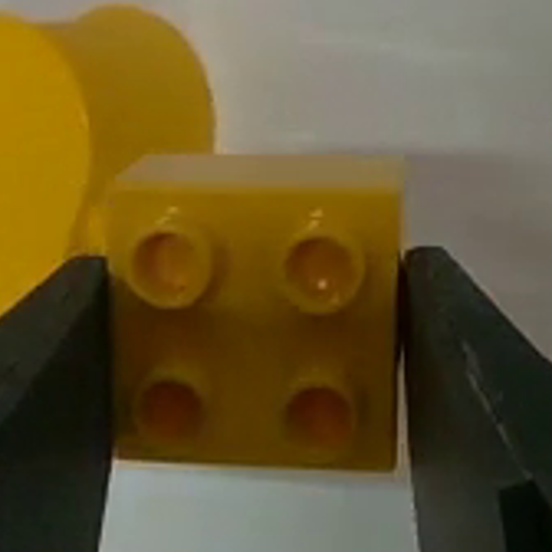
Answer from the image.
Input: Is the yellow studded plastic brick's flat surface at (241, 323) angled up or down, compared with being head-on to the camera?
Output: down
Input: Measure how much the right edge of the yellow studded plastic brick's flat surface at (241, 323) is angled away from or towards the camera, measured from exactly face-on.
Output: 9 degrees towards
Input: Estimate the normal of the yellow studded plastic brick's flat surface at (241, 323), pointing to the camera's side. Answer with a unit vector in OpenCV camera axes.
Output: (-0.12, 0.21, -0.97)
